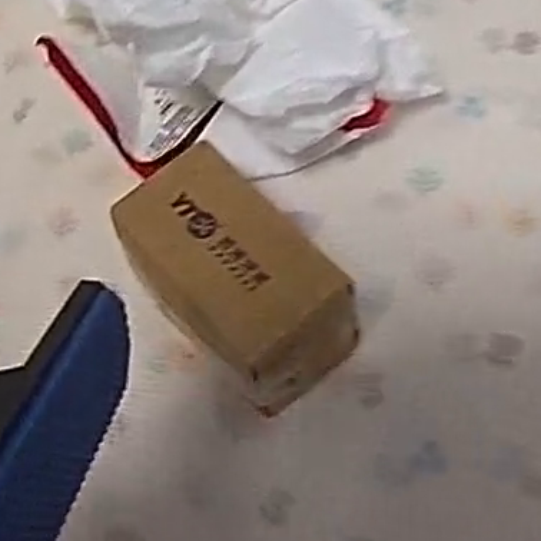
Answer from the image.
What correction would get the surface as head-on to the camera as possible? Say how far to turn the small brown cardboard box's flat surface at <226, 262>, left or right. turn it right by 11°
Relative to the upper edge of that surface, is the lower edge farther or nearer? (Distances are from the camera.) nearer
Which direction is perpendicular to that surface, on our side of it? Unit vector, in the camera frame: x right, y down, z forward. [-0.14, -0.44, -0.89]
